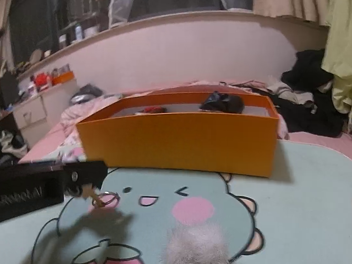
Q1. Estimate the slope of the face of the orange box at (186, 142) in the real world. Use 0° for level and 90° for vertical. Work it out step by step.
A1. Normal (right, down, forward): [-0.29, 0.41, -0.87]
Up: [-0.11, -0.93, -0.35]
Result: 87°

